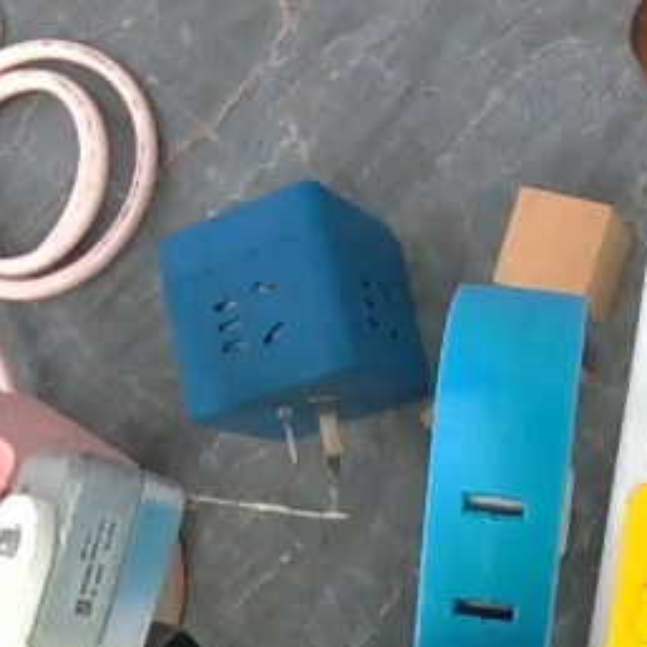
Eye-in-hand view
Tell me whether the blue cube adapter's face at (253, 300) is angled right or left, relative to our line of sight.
Left.
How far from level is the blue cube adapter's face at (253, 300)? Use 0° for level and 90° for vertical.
1 deg.
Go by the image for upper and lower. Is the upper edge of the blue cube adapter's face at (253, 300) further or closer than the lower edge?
Further.
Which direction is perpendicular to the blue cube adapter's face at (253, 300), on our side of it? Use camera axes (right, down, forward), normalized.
(-0.49, -0.19, -0.85)
